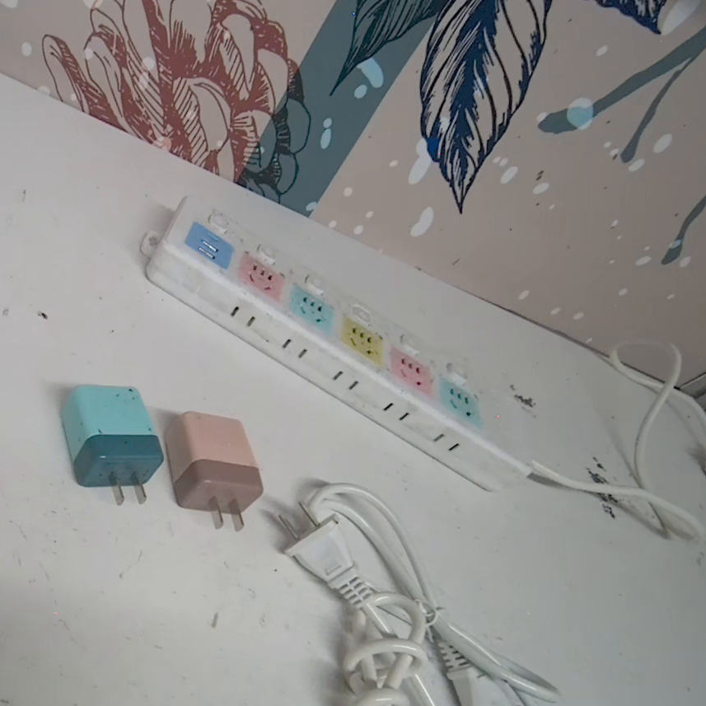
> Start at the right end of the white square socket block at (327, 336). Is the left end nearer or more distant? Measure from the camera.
Nearer
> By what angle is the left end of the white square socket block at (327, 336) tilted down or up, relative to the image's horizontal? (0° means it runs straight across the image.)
Up by 33°
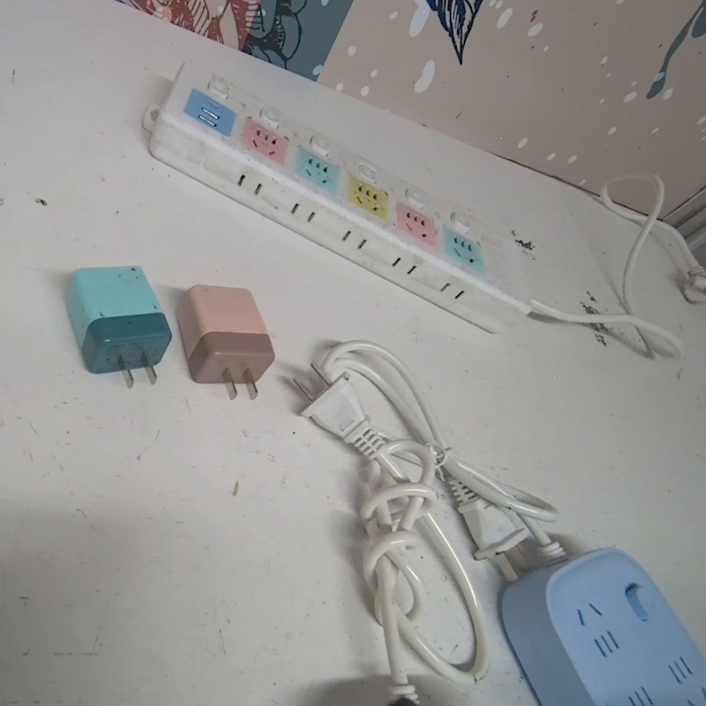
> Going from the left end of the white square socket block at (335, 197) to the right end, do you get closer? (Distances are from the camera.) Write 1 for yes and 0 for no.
0
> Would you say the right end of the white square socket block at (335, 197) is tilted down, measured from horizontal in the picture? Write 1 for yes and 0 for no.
1
